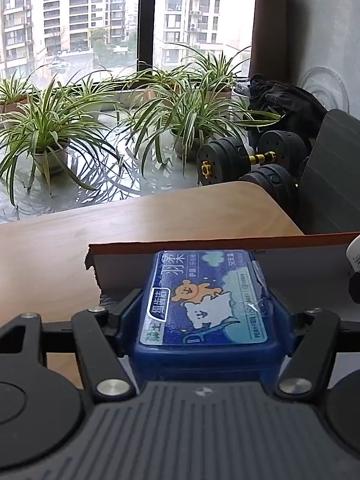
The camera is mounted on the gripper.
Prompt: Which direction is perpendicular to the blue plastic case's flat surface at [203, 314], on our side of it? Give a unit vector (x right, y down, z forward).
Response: [-0.02, -0.87, -0.49]

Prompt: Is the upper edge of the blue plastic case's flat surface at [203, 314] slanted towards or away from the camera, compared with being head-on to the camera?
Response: away

